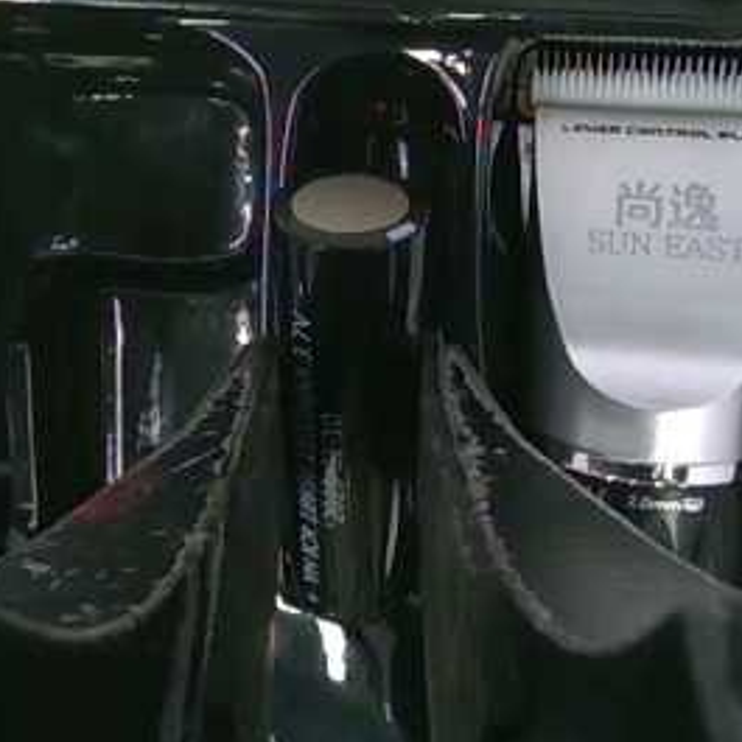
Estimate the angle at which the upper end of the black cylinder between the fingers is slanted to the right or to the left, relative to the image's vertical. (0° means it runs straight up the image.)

0°

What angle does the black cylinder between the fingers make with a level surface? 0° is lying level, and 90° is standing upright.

11°

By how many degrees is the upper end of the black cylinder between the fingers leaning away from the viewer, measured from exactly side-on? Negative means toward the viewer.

-36

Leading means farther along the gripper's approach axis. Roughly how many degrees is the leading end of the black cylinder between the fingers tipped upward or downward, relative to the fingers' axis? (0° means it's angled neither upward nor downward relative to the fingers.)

66° upward

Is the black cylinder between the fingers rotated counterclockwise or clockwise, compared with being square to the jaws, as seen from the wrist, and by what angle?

0°

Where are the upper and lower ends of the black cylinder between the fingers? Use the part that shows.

(348,174) and (349,620)

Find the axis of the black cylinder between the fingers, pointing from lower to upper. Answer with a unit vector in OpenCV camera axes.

(0.01, -0.83, -0.55)

